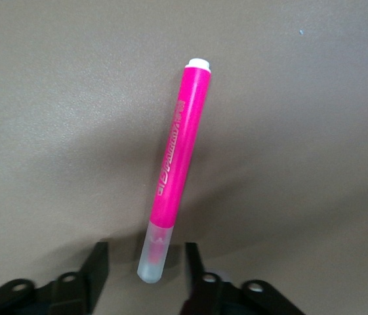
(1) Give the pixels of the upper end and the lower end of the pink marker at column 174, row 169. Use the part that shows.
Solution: column 199, row 58 and column 148, row 282
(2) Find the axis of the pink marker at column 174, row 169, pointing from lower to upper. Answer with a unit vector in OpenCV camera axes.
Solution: (0.22, -0.97, -0.13)
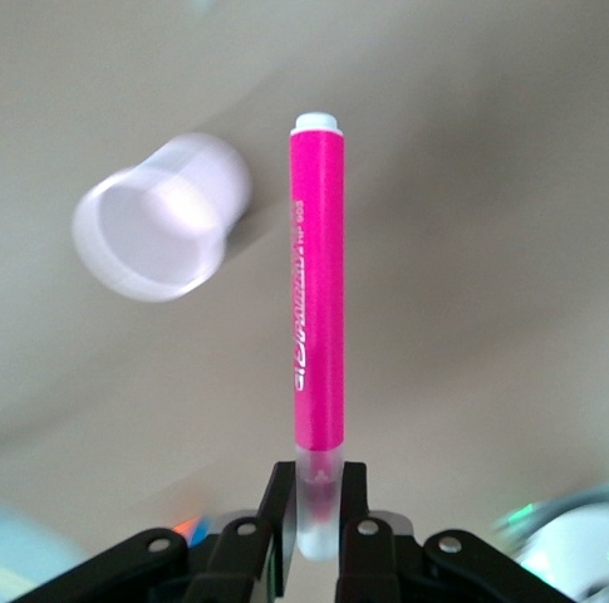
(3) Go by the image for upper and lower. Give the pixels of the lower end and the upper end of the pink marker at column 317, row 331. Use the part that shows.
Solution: column 322, row 559 and column 313, row 113
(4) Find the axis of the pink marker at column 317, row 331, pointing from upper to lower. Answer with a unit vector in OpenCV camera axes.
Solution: (0.02, 0.97, 0.24)
